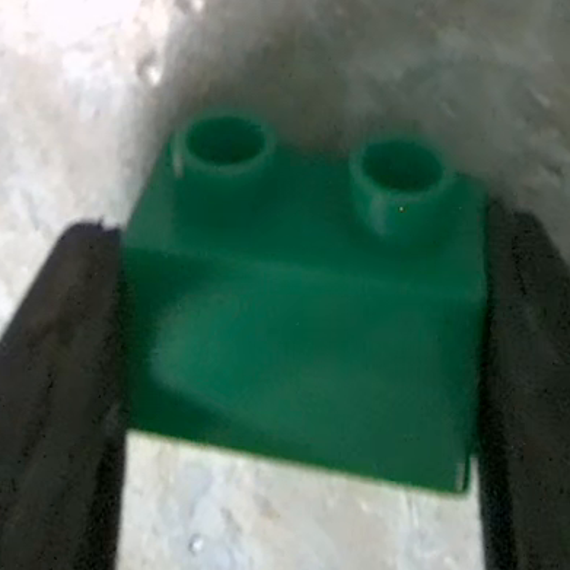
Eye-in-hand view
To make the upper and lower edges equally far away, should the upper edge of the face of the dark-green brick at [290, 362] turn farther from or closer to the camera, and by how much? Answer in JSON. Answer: {"turn": "farther", "degrees": 41}
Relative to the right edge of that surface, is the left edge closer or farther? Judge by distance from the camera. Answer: Farther
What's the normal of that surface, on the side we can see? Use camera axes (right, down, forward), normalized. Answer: [-0.16, 0.61, -0.78]
